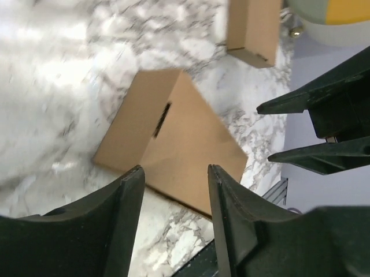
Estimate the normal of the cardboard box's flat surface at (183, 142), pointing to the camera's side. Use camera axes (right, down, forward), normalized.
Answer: [0.79, 0.13, -0.60]
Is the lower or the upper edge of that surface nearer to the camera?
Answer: the upper edge
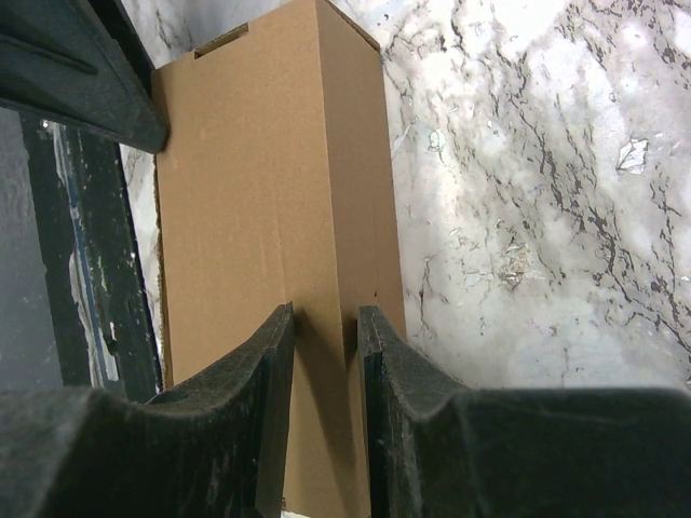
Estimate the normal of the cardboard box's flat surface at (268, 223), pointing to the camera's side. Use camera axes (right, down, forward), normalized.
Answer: [-0.52, 0.03, -0.85]
